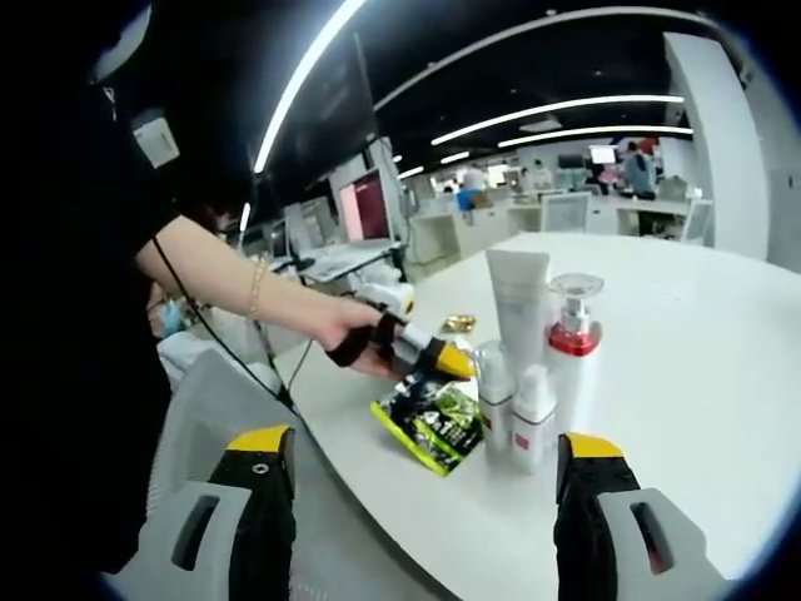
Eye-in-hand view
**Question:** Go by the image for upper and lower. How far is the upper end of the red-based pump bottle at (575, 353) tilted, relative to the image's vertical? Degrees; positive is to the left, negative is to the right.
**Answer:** 0

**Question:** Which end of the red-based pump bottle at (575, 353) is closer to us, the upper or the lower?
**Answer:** upper

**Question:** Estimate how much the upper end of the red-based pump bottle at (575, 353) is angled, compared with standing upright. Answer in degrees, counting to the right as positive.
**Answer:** -4

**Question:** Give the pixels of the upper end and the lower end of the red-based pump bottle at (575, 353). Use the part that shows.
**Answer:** (570, 273) and (569, 433)

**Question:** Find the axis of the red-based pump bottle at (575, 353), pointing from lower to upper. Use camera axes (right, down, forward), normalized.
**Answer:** (-0.21, -0.97, -0.14)

